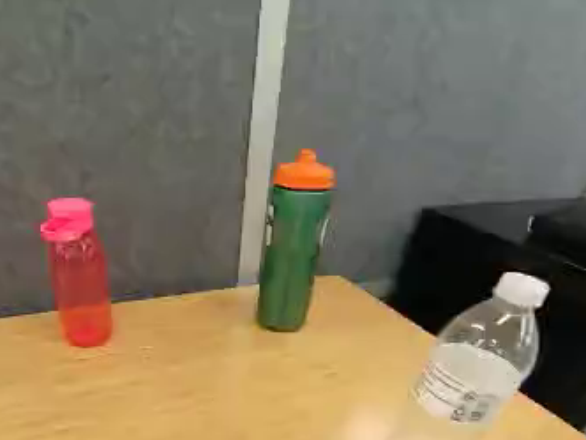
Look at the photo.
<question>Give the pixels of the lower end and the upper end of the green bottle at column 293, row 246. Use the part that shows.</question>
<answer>column 279, row 330 and column 308, row 149</answer>
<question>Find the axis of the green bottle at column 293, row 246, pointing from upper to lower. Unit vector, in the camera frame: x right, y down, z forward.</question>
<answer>[-0.11, 0.97, 0.23]</answer>
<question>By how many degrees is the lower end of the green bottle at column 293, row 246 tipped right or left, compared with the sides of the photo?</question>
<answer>9° left</answer>
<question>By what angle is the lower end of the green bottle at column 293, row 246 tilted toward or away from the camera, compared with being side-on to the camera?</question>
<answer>17° away</answer>
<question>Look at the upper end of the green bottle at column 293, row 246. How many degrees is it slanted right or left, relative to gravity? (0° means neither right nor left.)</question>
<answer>0°</answer>
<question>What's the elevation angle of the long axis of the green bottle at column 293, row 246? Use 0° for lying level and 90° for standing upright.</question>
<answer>88°</answer>
